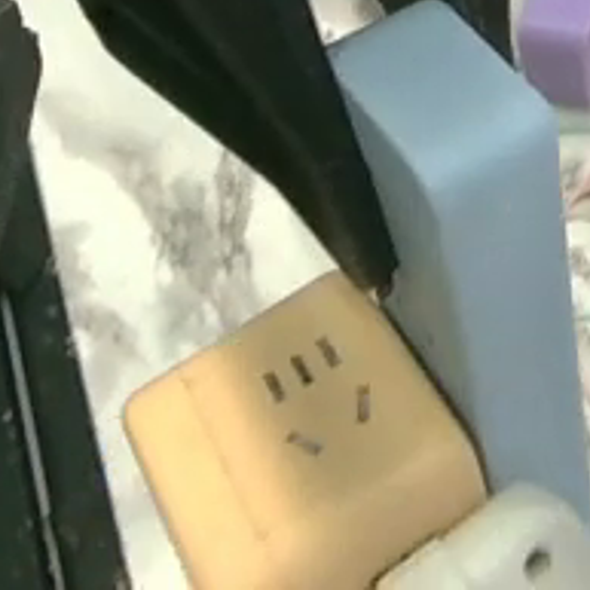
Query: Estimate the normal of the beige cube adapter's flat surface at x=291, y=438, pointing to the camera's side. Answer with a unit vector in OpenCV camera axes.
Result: x=-0.23, y=-0.51, z=-0.83
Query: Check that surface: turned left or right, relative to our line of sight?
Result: Left
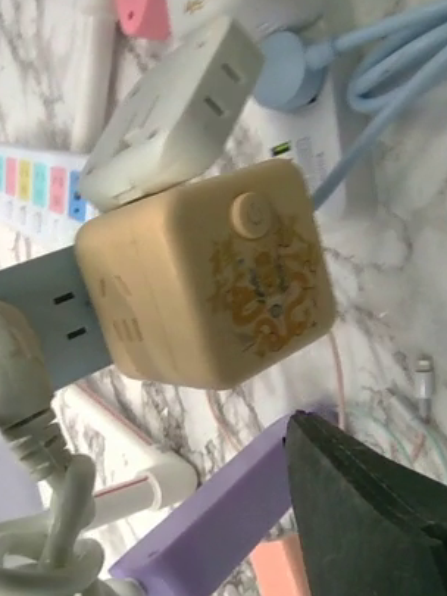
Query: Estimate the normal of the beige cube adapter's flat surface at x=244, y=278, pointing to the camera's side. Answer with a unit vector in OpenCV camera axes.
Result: x=0.60, y=-0.02, z=-0.80
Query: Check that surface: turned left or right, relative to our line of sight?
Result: Right
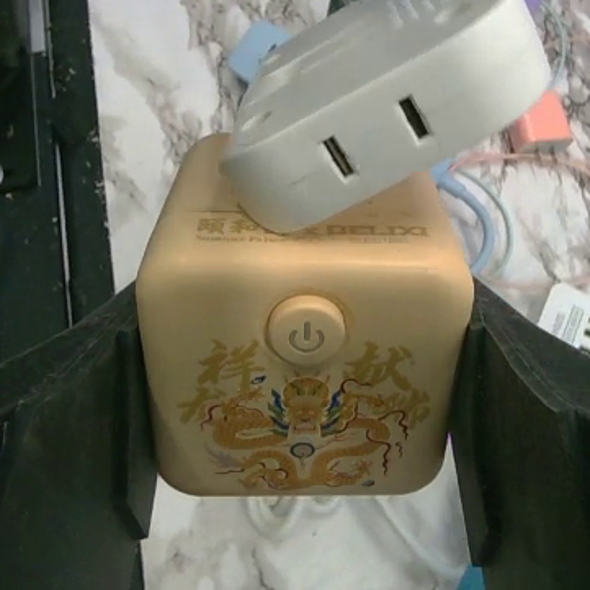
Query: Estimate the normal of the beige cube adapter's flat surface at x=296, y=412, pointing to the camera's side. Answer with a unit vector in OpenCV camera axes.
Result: x=-0.01, y=0.56, z=-0.83
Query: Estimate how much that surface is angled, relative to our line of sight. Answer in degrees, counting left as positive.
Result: 0
